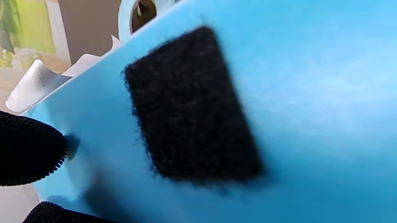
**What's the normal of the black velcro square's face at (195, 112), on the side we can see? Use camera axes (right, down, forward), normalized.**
[-0.46, 0.23, -0.86]

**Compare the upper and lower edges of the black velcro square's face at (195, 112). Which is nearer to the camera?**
Upper.

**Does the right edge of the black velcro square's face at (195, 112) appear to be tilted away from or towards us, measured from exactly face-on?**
Towards.

